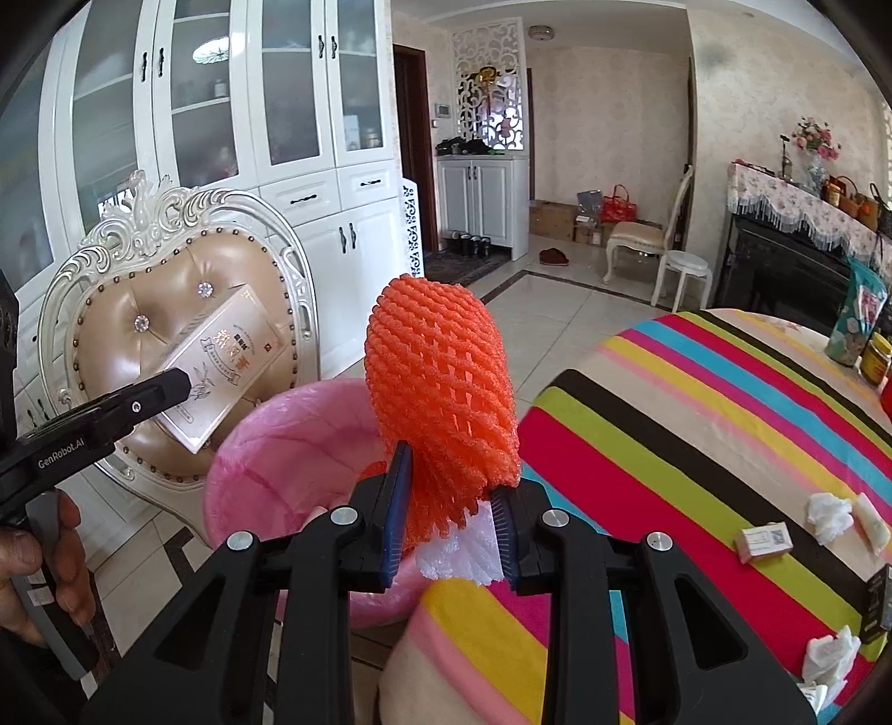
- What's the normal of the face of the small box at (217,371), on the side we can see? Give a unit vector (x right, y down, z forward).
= [0.81, 0.07, -0.58]
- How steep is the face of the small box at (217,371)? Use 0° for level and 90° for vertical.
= 77 degrees
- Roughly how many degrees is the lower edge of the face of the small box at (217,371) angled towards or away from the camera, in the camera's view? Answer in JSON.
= {"direction": "away", "degrees": 5}
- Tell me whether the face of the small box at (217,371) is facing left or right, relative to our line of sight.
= right
